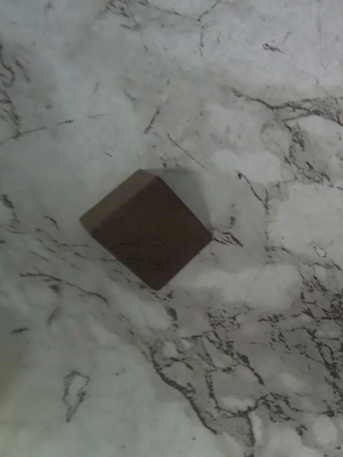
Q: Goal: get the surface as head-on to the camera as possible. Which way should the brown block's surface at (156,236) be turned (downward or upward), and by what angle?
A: Turn it up by 12°
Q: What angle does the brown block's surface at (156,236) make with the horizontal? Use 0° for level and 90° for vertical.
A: 45°
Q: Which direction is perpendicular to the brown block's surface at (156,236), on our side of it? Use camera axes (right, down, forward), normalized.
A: x=0.24, y=0.19, z=-0.95
